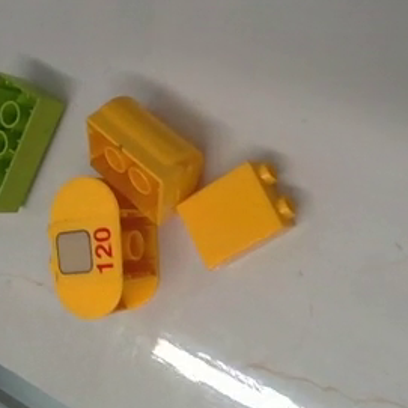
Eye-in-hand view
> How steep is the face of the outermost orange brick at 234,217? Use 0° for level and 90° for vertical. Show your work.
Normal (right, down, forward): x=-0.45, y=-0.03, z=-0.89
Up: x=-0.44, y=-0.01, z=-0.90
Result: 1 degree
